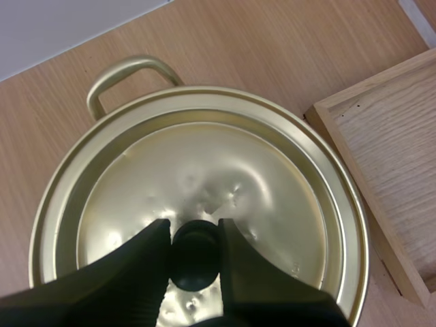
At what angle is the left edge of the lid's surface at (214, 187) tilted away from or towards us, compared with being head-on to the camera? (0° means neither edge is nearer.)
away by 2°

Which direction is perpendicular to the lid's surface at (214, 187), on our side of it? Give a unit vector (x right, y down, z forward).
[-0.03, -0.06, -1.00]

